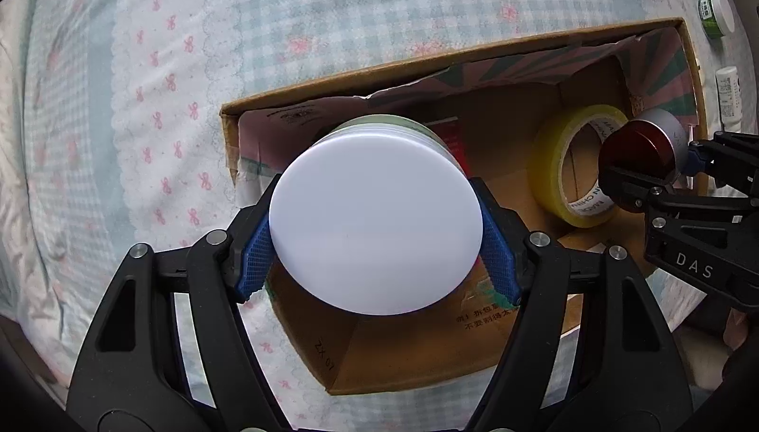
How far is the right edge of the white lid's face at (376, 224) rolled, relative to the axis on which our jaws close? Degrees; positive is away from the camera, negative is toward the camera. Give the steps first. Normal (right, down, forward): (-0.08, 0.39, -0.92)
Line between the fingertips: (1.00, 0.00, 0.01)
Result: -5
